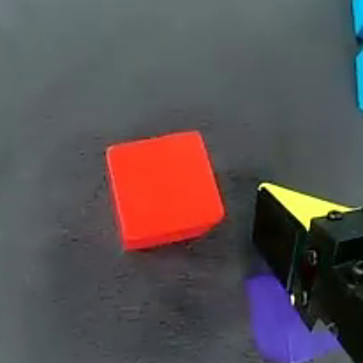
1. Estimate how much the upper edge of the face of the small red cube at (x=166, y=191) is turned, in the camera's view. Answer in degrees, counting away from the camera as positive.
15
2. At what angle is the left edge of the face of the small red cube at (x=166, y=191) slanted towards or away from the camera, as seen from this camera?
7° towards the camera
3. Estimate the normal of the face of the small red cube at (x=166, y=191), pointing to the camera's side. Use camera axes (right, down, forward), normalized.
(0.16, -0.28, -0.95)
